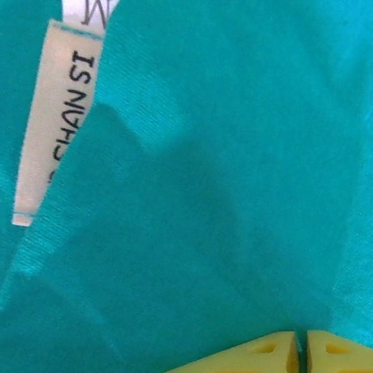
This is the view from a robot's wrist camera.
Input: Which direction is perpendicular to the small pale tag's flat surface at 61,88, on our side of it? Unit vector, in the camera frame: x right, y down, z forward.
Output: [0.04, 0.08, -1.00]
